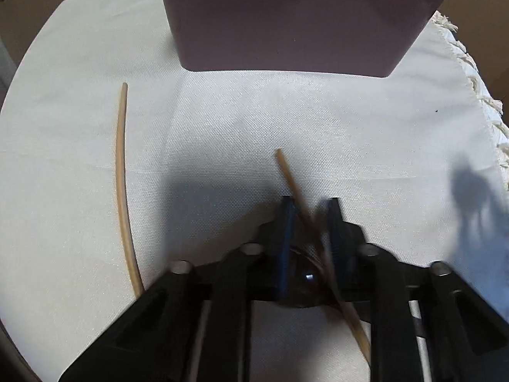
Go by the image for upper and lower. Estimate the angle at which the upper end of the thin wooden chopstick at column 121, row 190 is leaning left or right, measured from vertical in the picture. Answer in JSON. {"direction": "left", "degrees": 4}
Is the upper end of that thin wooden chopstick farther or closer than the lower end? farther
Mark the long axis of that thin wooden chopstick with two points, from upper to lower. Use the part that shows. column 126, row 82 and column 141, row 297
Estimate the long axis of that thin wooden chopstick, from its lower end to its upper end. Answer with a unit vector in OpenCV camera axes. (-0.26, -0.93, 0.25)
